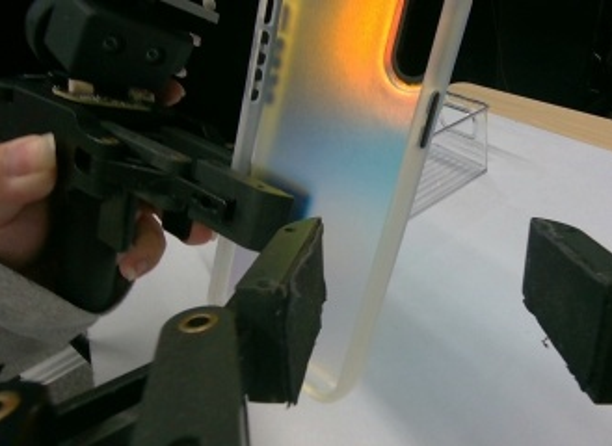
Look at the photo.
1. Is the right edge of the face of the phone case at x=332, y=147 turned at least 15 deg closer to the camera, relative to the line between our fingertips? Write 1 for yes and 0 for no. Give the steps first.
Normal (right, down, forward): [-0.68, 0.10, -0.73]
Line between the fingertips: [0.98, 0.01, -0.20]
Result: 1
